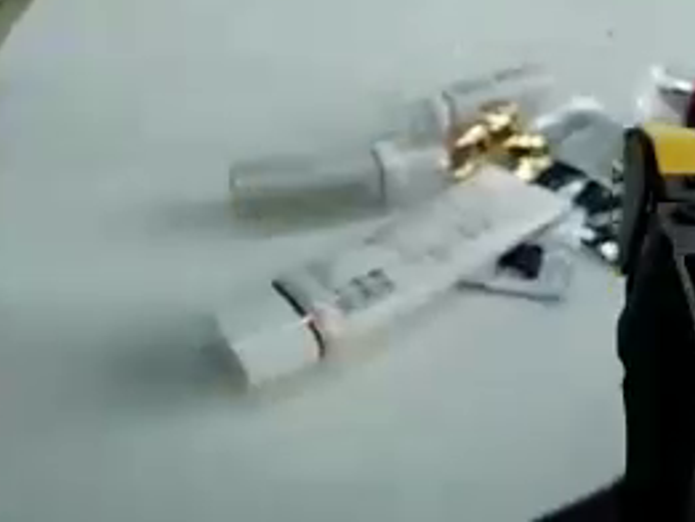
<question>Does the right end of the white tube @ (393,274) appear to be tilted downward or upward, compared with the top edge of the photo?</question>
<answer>Upward.</answer>
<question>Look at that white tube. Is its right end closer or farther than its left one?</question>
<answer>Farther.</answer>
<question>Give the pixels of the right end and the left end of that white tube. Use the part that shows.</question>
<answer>(544,174) and (229,351)</answer>
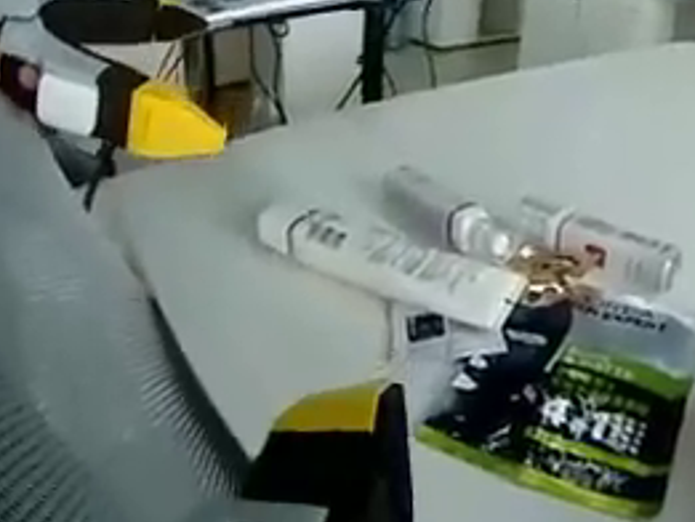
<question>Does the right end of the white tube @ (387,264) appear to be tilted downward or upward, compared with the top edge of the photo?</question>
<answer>Downward.</answer>
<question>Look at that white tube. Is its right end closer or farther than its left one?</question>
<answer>Closer.</answer>
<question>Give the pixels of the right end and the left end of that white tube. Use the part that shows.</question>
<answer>(518,308) and (261,210)</answer>
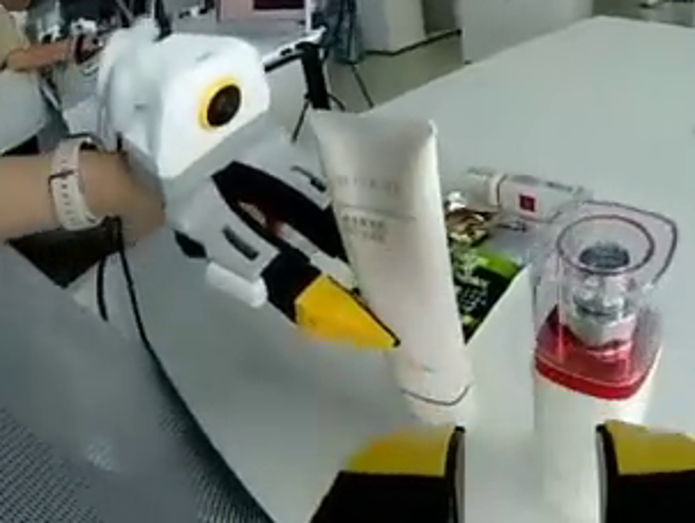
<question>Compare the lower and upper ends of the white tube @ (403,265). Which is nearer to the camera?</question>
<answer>The upper end.</answer>
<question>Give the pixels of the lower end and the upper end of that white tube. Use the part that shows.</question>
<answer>(450,426) and (368,100)</answer>
